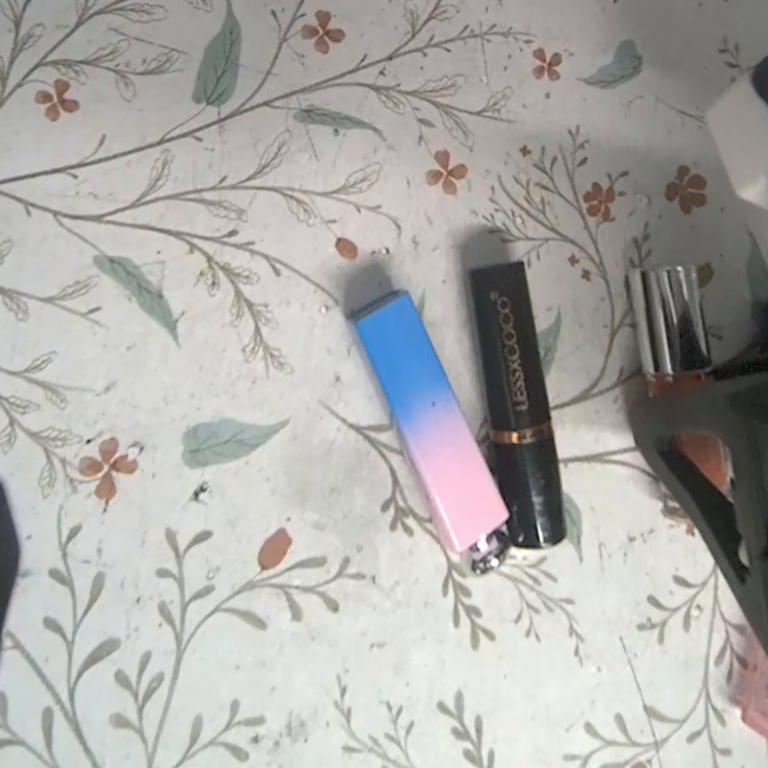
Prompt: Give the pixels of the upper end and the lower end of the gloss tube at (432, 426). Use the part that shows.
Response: (382, 298) and (489, 570)

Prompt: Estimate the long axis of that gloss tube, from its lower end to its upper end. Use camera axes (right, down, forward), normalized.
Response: [-0.40, -0.89, -0.20]

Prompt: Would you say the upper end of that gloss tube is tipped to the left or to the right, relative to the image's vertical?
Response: left

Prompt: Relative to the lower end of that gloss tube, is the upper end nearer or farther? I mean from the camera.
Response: nearer

